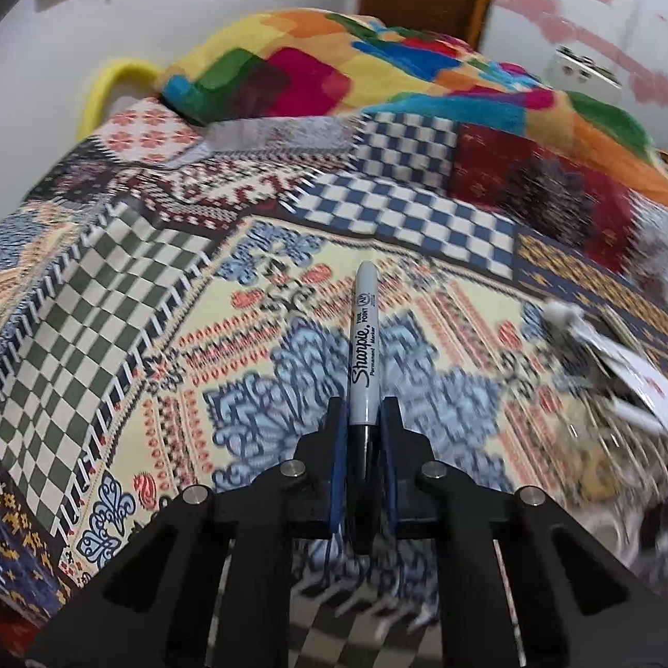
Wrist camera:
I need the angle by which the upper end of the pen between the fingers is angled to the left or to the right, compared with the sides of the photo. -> 1 deg right
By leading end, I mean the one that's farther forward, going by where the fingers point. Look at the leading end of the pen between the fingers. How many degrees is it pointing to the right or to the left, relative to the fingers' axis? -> 1 deg right
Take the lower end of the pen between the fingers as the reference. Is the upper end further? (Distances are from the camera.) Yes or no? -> Yes
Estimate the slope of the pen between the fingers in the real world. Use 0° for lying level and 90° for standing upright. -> 7 deg
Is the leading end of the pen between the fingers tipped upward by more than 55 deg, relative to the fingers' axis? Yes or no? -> No
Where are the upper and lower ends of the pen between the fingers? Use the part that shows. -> (367, 261) and (360, 554)
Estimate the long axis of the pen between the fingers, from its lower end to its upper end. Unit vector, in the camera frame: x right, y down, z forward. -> [0.08, -0.80, 0.60]
